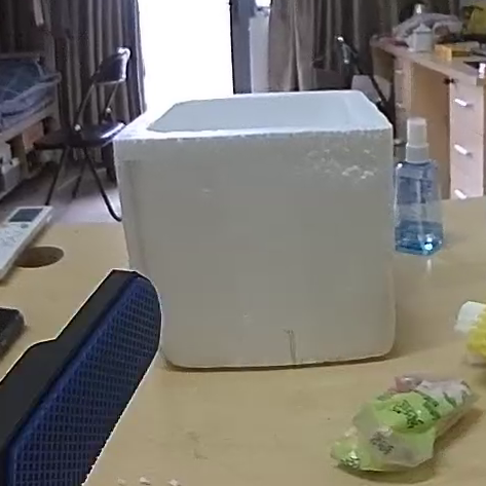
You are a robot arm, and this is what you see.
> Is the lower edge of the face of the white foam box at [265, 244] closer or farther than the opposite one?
Farther.
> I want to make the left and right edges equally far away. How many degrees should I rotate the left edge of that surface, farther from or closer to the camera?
Turn it 1° closer to the camera.
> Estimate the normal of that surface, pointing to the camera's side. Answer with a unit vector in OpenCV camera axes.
(-0.05, 0.37, -0.93)
